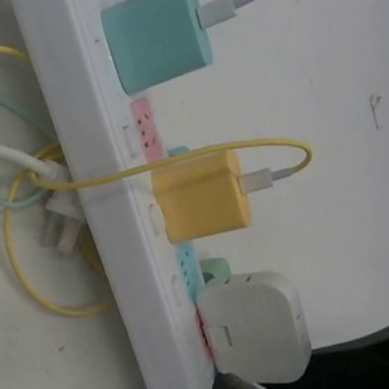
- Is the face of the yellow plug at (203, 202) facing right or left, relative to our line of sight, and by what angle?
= left by 6°
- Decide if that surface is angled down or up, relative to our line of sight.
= down
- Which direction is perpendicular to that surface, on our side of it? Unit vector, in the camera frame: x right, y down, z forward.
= (-0.12, 0.27, -0.96)
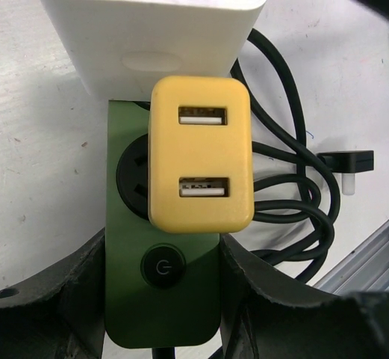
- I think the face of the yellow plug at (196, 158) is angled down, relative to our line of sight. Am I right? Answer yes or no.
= no
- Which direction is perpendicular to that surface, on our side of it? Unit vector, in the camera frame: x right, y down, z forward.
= (0.13, -0.08, -0.99)
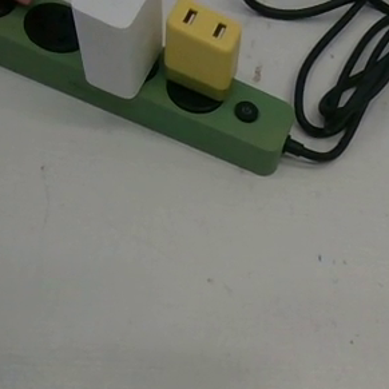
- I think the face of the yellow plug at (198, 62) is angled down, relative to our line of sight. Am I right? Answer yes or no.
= yes
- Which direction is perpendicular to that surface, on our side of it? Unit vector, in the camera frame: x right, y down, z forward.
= (-0.33, 0.77, -0.55)
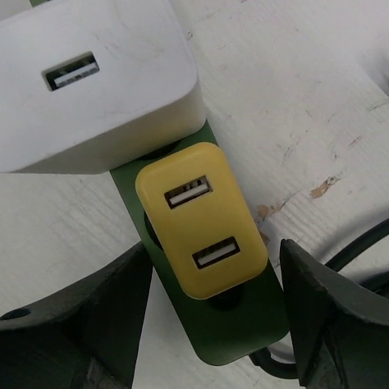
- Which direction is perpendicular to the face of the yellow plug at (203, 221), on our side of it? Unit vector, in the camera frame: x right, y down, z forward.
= (-0.06, 0.05, -1.00)
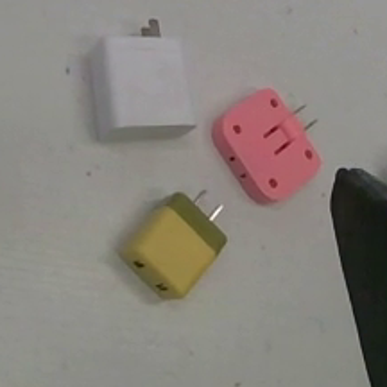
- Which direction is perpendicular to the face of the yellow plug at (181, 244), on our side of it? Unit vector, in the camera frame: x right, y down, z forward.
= (0.41, -0.20, -0.89)
